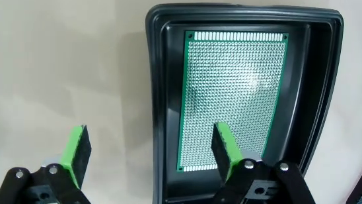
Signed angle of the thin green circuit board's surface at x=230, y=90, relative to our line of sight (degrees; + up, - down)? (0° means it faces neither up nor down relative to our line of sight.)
-26
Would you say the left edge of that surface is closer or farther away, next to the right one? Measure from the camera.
Closer.
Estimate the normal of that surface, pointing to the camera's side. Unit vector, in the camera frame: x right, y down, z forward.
[0.16, 0.46, -0.87]
